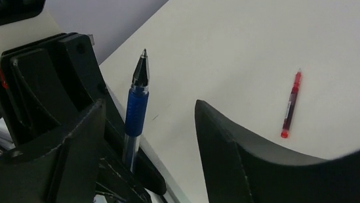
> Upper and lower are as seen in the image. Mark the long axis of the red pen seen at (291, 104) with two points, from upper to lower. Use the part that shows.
(300, 69) and (283, 137)
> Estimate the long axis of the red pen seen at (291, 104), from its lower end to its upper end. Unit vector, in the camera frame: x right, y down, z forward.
(0.38, -0.86, 0.33)
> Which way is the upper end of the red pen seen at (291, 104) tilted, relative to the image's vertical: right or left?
Right.
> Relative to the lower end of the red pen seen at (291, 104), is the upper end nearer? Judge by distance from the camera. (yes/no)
No.
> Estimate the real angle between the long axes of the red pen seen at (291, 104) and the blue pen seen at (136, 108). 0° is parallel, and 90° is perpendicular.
59 deg.
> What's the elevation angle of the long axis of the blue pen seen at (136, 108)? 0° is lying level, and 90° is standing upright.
49 deg.
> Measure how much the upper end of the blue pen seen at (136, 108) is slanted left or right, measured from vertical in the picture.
9 deg right.
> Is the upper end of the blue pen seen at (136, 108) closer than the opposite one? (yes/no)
Yes.
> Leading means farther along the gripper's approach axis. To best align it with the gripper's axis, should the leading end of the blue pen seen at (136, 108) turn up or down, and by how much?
Turn it 75 deg down.
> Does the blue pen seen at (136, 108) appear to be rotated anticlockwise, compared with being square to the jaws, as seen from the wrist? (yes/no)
No.
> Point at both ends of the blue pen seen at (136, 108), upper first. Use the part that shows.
(145, 49) and (127, 171)
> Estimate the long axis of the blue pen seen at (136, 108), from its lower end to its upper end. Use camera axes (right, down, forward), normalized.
(0.21, -0.75, -0.63)
